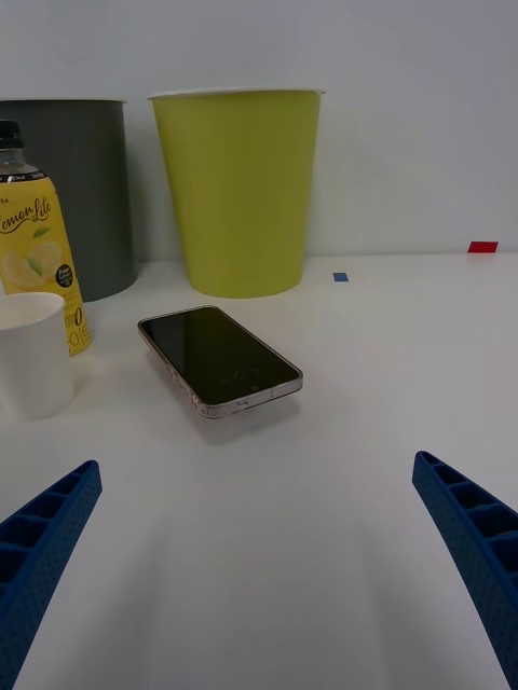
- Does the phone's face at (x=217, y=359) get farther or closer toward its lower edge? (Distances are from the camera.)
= Closer.
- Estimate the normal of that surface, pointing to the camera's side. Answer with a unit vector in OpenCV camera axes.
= x=-0.03, y=-0.89, z=-0.46
